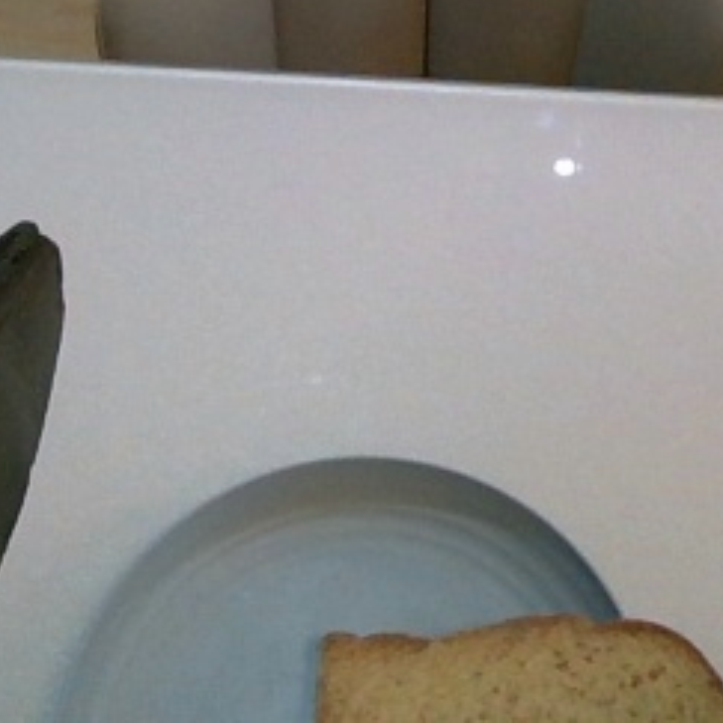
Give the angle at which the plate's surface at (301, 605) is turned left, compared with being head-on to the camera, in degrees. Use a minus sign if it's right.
4
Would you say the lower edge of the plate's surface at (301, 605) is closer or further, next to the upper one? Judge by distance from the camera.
closer
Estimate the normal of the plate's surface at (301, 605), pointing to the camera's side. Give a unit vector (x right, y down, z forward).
[-0.03, -0.69, -0.73]
